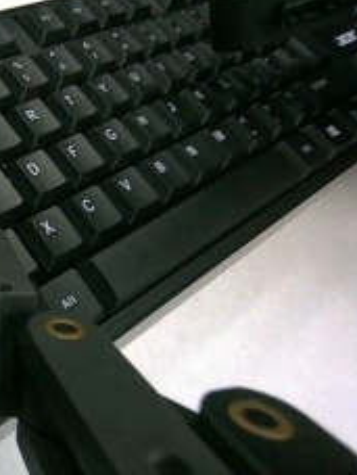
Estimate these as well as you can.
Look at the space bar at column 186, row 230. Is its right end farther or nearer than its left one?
Farther.
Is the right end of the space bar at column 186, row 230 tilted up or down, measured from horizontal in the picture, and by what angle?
Up by 33°.
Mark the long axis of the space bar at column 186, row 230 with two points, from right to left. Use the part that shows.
column 296, row 158 and column 94, row 290
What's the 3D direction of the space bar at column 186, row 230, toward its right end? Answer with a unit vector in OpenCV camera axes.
[0.52, -0.39, 0.76]
